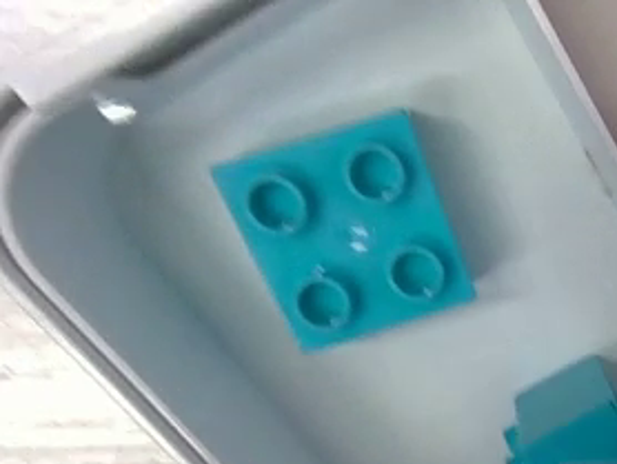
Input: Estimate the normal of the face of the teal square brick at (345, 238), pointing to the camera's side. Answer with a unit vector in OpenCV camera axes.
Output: (-0.12, 0.15, -0.98)
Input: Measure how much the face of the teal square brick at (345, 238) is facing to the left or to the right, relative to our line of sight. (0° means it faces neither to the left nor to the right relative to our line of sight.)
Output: 5 degrees to the left.
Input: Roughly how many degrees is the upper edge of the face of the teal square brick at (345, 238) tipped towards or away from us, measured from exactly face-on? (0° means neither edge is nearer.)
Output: 9 degrees towards us.
